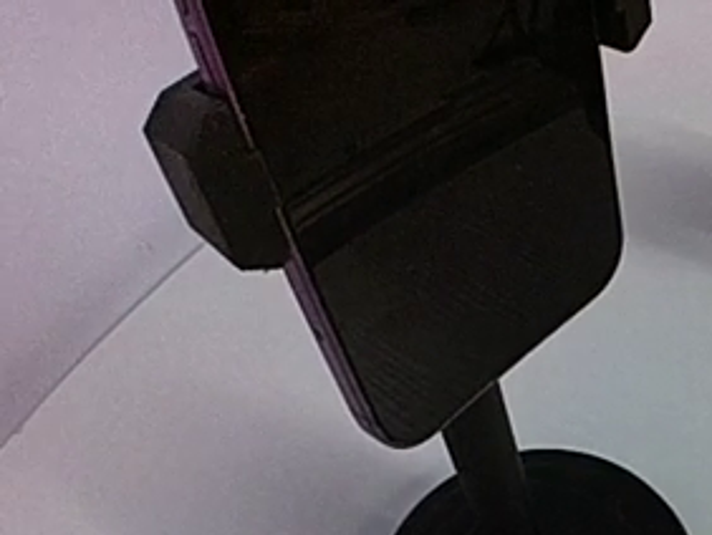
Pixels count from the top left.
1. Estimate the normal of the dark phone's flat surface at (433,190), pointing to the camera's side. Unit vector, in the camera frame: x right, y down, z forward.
(0.54, 0.29, -0.79)
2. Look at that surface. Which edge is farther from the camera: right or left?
right
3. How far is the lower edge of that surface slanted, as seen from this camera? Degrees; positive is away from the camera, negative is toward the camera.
18
